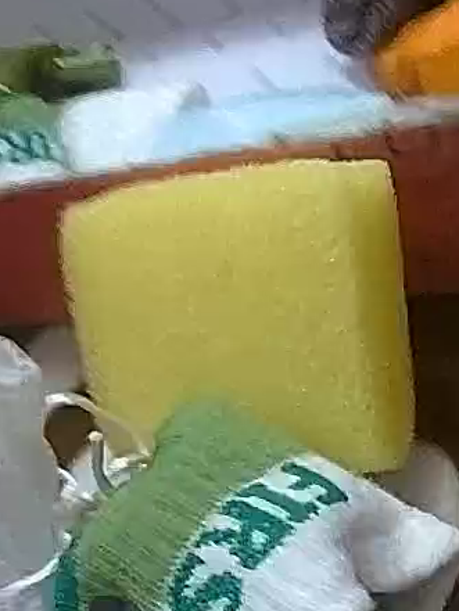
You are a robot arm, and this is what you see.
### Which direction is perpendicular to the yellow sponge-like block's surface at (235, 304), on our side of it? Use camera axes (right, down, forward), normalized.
x=-0.47, y=0.02, z=-0.88

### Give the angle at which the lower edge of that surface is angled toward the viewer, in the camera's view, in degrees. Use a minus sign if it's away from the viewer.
-1

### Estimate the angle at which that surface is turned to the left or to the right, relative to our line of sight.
Left by 28°

